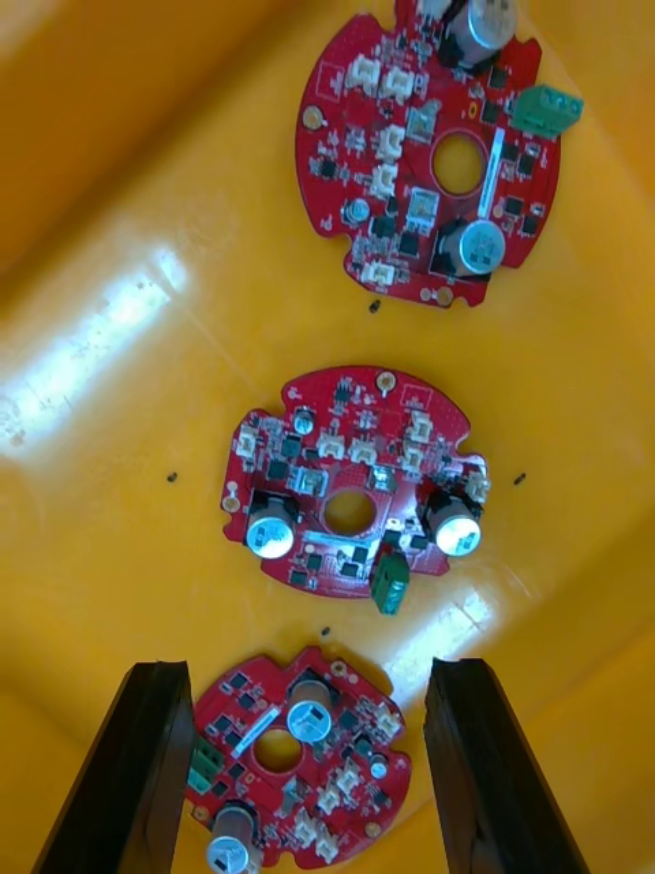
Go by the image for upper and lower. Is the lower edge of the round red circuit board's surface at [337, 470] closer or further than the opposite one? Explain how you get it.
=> Normal (right, down, forward): x=0.06, y=0.37, z=-0.93
Result: further
